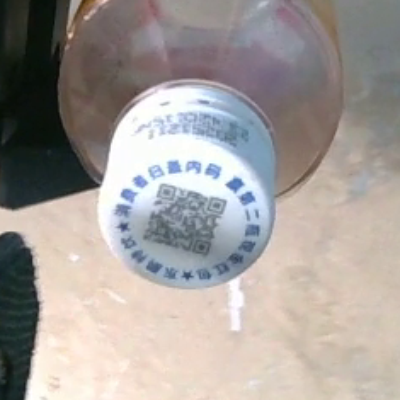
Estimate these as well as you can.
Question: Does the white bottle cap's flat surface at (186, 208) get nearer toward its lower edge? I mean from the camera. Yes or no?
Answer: No

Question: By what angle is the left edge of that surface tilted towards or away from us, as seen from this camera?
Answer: 6° away

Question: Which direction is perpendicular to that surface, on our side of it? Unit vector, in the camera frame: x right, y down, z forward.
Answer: x=-0.07, y=0.54, z=-0.84

